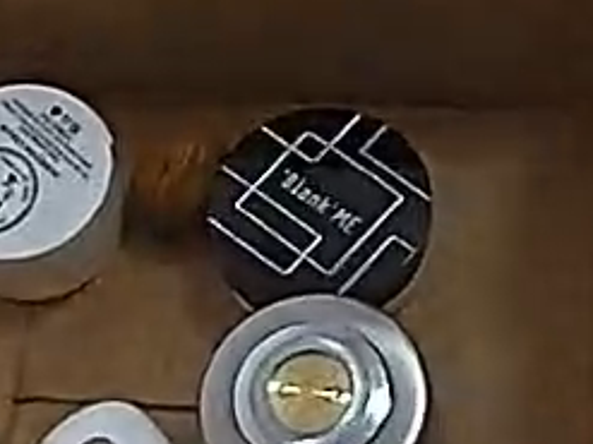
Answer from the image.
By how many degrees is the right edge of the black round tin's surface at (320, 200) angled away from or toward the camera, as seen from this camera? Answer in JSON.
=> {"direction": "toward", "degrees": 6}
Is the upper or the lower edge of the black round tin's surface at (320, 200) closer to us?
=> Lower.
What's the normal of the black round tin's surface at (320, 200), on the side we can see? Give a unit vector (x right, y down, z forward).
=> x=-0.11, y=-0.46, z=-0.88
